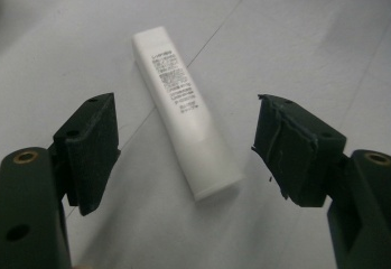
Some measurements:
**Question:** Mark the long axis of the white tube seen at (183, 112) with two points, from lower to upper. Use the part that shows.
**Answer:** (219, 190) and (145, 30)

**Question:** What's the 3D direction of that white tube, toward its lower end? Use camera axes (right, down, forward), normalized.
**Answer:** (0.41, 0.88, -0.26)

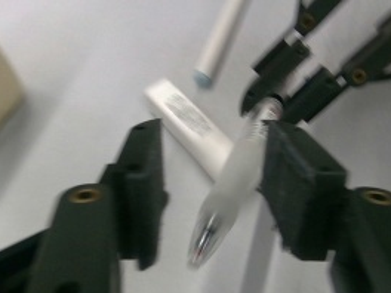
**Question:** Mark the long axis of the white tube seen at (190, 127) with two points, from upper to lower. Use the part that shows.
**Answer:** (152, 83) and (227, 169)

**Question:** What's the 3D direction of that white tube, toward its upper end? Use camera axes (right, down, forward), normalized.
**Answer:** (-0.59, -0.68, 0.43)

